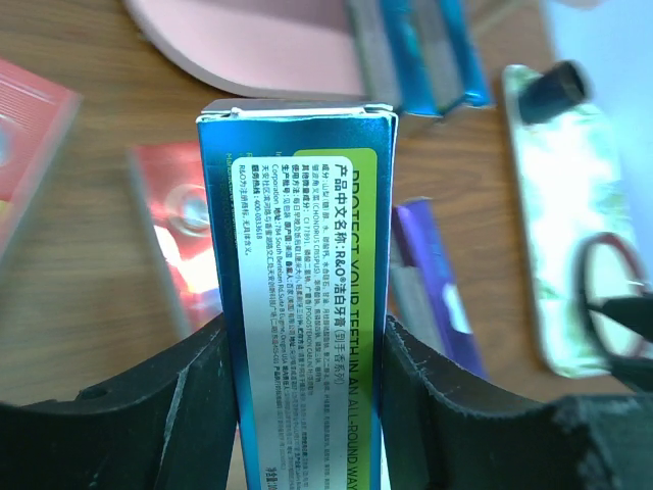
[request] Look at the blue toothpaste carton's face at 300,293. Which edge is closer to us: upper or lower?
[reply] Upper.
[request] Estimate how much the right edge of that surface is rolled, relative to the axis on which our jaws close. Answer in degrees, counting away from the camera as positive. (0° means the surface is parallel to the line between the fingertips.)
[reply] 3
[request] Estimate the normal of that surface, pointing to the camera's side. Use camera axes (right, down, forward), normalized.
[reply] [0.05, 0.34, -0.94]
